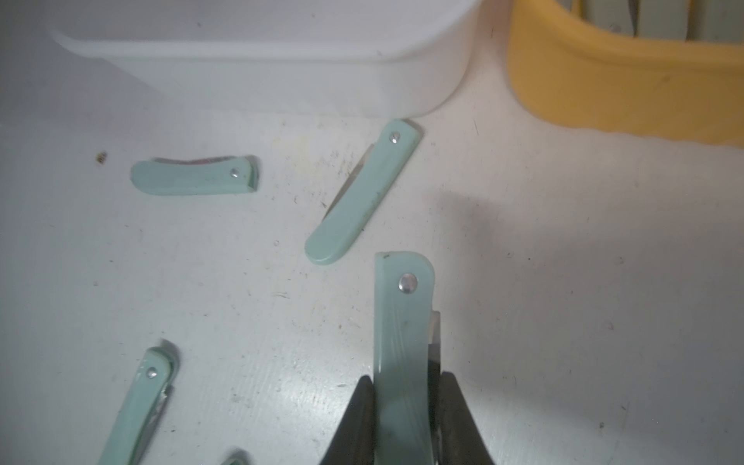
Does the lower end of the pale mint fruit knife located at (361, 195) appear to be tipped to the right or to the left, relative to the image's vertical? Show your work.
Ends: lower (316, 265); upper (408, 122)
Result: Left.
